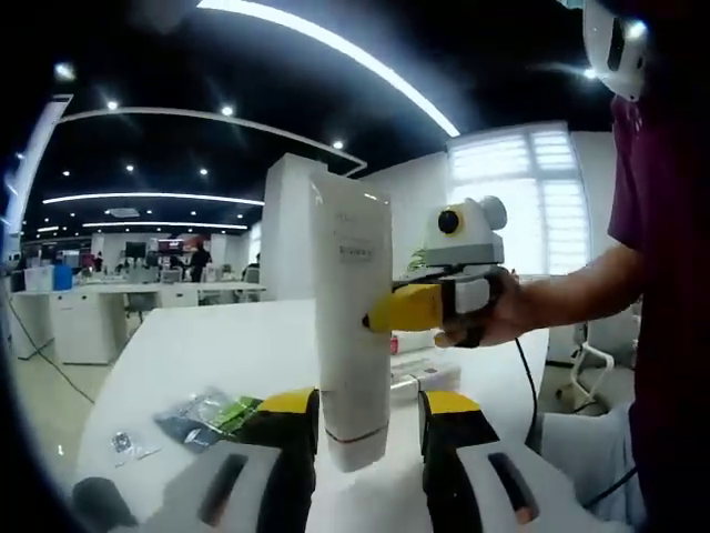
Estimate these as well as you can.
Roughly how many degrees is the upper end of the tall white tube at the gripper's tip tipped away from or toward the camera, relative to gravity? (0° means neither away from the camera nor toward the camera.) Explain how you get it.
Ends: upper [344, 172]; lower [363, 470]
Axis, lower to upper (right, down, forward): (-0.05, -1.00, 0.02)
Up: (0.01, -1.00, 0.02)
Result: 0 degrees
